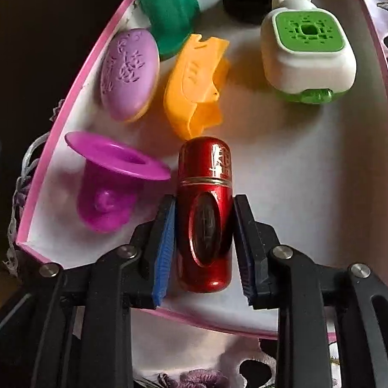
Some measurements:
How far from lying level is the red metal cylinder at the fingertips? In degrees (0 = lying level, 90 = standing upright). 4°
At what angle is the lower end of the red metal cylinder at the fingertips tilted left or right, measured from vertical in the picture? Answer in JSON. {"direction": "none", "degrees": 0}
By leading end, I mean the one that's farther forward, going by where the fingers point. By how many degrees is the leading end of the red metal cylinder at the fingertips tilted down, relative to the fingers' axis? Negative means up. -53
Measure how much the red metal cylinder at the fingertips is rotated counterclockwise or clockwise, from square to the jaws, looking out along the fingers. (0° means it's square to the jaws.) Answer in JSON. {"direction": "clockwise", "degrees": 1}
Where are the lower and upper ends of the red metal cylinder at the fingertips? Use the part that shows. (203, 292) and (204, 136)
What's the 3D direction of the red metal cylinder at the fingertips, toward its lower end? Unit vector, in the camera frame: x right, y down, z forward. x=-0.02, y=0.99, z=-0.16
